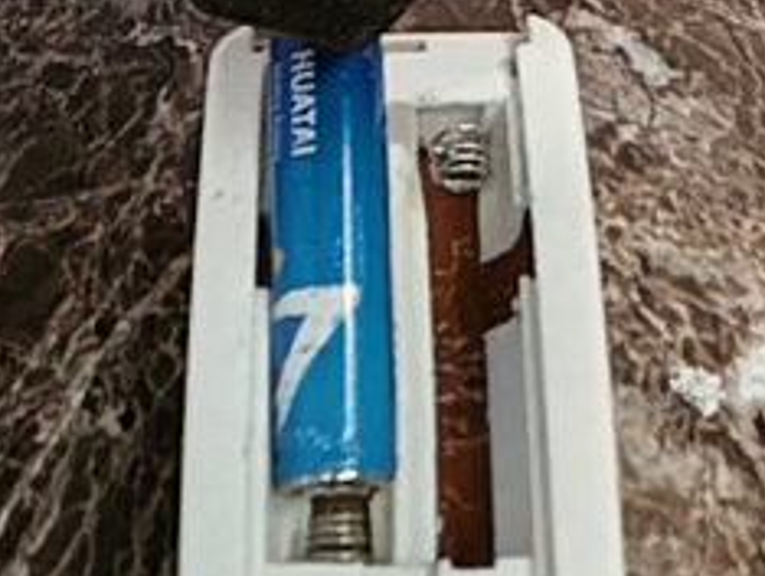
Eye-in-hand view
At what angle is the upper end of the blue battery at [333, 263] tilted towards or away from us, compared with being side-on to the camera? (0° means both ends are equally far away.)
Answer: Away by 25 deg.
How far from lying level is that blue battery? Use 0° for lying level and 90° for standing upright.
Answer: 9 deg.
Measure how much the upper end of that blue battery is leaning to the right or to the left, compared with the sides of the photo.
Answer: Left by 1 deg.
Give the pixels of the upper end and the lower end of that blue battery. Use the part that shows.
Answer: [331, 39] and [337, 487]
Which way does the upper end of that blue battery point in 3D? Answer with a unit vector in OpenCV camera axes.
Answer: x=-0.02, y=-0.92, z=0.38
